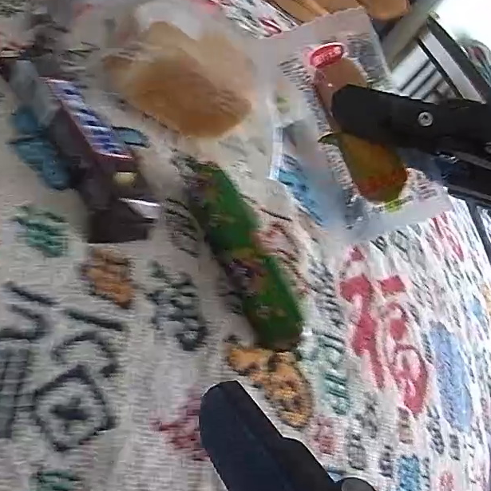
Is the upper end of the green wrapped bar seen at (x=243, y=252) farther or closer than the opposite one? farther
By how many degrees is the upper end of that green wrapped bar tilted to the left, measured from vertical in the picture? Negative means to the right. 28
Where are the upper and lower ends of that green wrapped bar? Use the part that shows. (x=189, y=158) and (x=291, y=350)
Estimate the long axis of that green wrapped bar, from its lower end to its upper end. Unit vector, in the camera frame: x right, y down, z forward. [-0.48, -0.84, 0.25]
